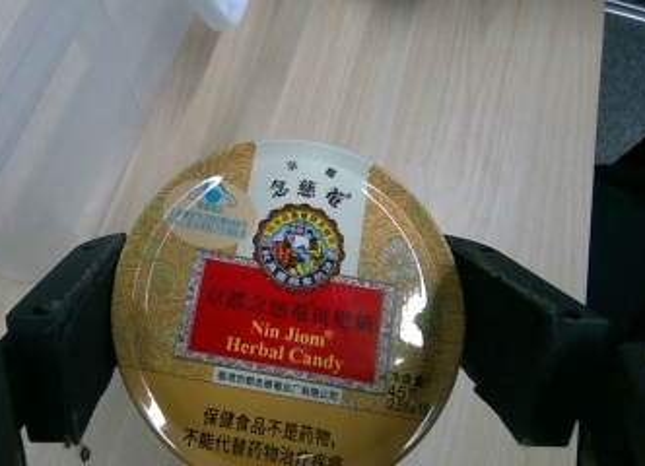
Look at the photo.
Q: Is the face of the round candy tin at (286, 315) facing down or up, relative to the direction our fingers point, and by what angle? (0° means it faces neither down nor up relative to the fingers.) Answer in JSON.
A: {"direction": "up", "degrees": 28}
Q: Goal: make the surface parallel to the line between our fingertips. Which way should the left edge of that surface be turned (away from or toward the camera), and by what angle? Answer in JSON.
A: {"turn": "toward", "degrees": 1}
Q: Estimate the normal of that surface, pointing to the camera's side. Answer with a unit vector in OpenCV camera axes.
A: [0.17, -0.18, -0.97]
